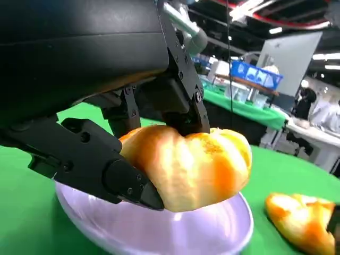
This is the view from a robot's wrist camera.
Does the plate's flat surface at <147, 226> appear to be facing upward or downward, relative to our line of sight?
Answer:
Up
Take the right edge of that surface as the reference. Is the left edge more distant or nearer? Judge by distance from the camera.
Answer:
Nearer
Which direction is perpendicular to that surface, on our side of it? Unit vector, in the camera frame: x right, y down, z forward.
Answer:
(0.31, -0.91, -0.27)
